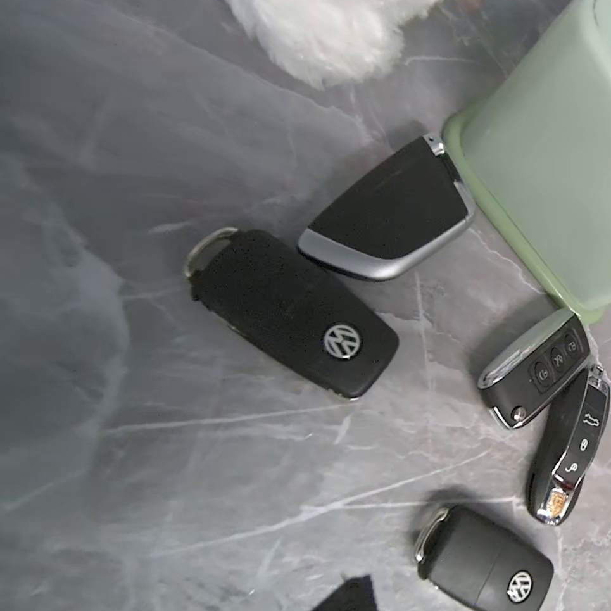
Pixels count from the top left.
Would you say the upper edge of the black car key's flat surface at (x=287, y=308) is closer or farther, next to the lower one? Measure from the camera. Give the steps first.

Normal (right, down, forward): (0.05, -0.22, -0.97)
Result: Farther

